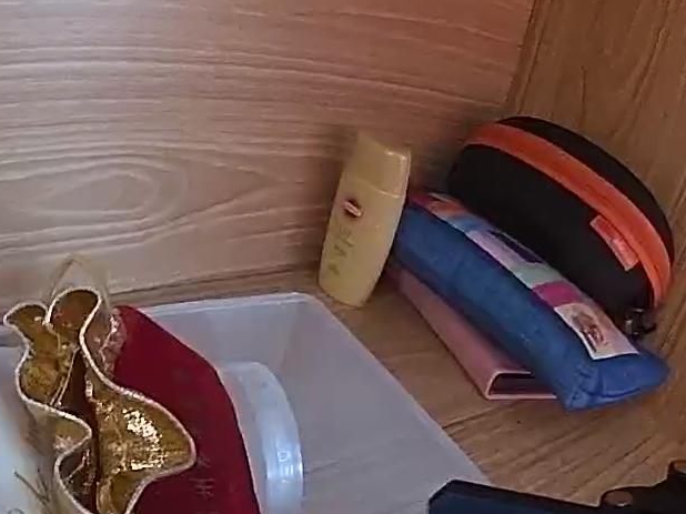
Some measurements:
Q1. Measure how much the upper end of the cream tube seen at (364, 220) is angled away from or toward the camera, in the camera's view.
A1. toward by 19°

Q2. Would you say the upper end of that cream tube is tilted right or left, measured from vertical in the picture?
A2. right

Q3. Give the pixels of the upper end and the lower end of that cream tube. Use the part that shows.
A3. (386, 137) and (340, 304)

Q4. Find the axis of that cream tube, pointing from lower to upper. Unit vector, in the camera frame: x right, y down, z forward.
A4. (0.25, -0.89, -0.38)

